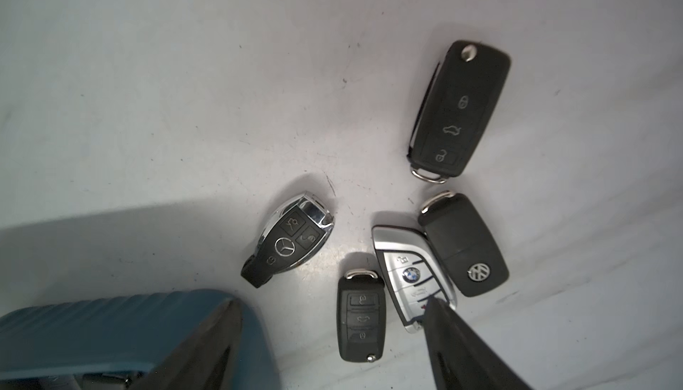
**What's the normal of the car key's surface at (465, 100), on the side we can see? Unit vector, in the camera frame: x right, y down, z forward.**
(-0.05, 0.34, -0.94)

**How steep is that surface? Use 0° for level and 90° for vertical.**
2°

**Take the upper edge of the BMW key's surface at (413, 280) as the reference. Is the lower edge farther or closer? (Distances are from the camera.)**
farther

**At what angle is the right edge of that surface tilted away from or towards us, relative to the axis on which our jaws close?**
towards by 5°

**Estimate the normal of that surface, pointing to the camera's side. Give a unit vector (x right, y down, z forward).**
(-0.06, 0.33, -0.94)

